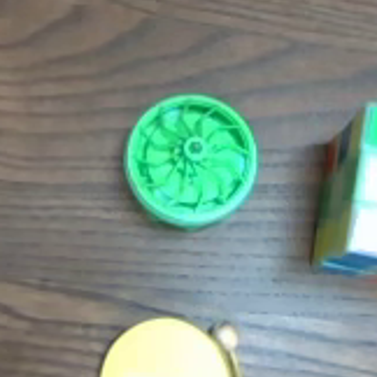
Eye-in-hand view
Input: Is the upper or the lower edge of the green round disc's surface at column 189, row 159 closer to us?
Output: lower
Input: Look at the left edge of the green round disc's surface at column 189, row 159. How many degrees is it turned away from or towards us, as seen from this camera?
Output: 4° towards
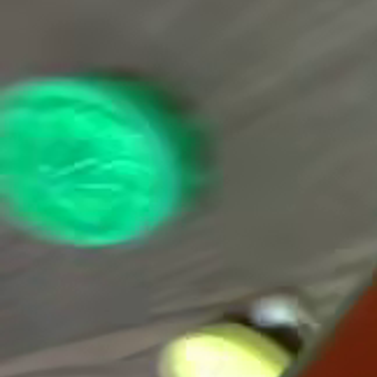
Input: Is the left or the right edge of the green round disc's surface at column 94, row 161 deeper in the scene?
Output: left
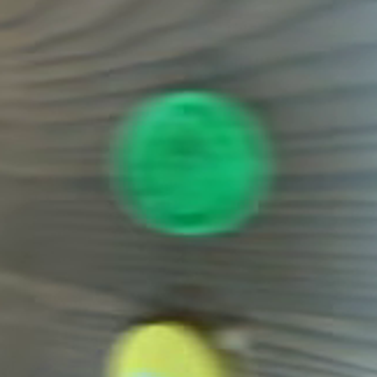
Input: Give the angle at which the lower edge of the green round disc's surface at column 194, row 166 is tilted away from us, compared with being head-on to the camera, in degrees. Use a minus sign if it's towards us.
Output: 3
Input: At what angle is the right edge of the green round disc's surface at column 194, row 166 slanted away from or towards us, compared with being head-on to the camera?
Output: 8° towards
